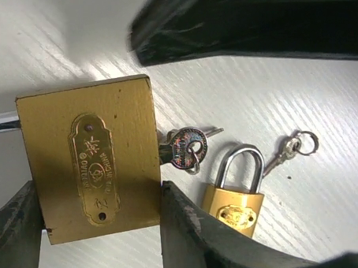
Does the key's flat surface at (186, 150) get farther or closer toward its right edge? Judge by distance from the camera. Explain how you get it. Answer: Normal (right, down, forward): [0.34, 0.32, -0.88]
Result: farther
